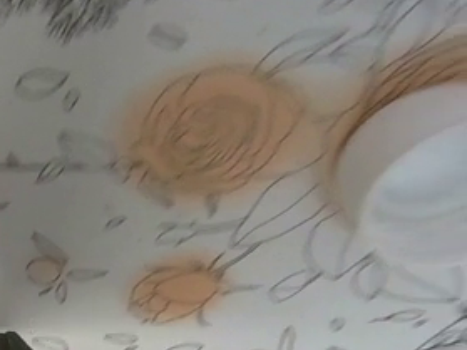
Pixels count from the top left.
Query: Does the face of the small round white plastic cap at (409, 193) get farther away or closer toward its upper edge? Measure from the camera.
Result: Closer.
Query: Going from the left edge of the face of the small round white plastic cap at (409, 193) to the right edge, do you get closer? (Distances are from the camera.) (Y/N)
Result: N
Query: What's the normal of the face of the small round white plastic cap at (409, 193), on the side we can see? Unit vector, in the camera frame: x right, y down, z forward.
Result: x=0.32, y=0.63, z=-0.71
